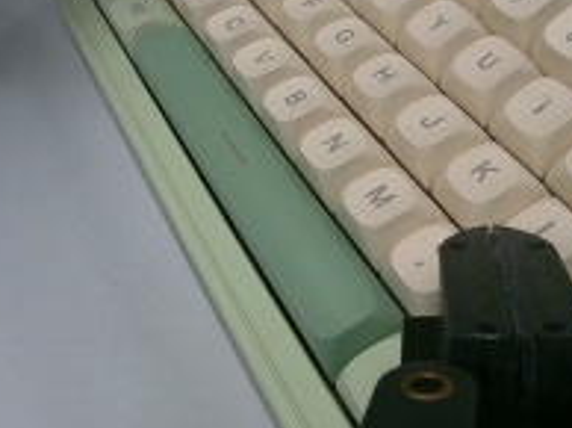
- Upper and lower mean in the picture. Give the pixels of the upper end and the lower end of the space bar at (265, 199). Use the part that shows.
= (147, 30) and (372, 351)
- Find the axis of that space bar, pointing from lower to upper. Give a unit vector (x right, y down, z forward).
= (-0.43, -0.61, 0.66)
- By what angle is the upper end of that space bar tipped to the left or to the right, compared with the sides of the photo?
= left by 35°
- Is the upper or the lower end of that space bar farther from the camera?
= upper
